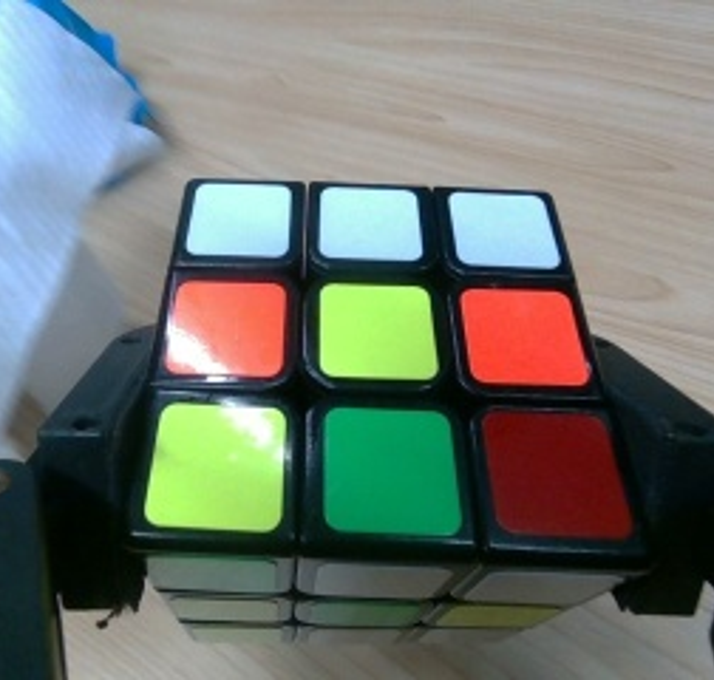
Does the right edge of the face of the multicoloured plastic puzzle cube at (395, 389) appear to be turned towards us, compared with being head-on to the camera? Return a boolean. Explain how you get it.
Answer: Normal (right, down, forward): x=0.08, y=-0.53, z=-0.84
Result: false
